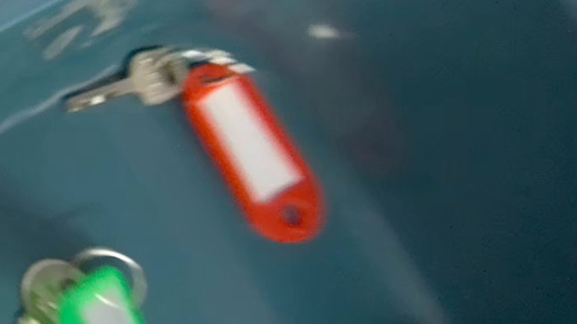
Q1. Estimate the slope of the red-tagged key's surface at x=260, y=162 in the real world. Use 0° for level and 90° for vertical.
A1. 10°

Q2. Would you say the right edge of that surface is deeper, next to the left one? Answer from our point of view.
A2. yes

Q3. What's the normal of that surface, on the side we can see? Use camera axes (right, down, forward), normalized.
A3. [0.58, 0.00, -0.82]

